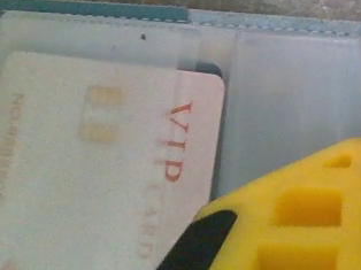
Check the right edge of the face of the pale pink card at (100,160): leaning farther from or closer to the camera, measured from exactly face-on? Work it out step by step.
Normal (right, down, forward): x=-0.44, y=0.09, z=-0.89
Result: closer
